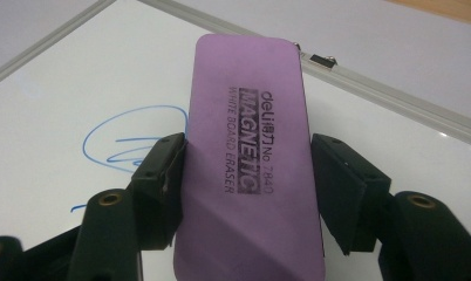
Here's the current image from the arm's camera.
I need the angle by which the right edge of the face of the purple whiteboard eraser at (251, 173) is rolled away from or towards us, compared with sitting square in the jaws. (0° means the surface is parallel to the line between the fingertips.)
0 degrees

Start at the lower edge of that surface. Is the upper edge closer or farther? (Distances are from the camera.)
farther

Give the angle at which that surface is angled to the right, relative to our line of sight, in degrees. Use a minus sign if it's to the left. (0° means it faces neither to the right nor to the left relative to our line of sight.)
7

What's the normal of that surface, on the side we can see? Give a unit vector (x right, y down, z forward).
(0.05, -0.39, -0.92)

